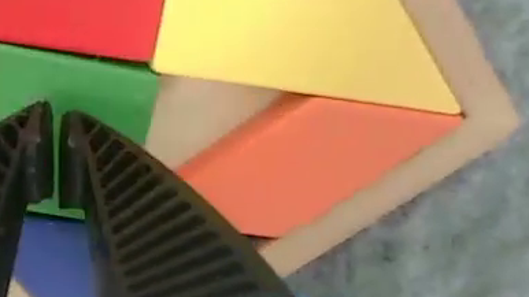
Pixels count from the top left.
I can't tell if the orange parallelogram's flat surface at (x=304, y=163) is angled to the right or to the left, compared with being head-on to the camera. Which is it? Right.
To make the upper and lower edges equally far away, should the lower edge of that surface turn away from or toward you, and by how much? Turn it 29° toward me.
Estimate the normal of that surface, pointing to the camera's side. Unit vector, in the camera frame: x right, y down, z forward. (0.30, 0.43, -0.85)
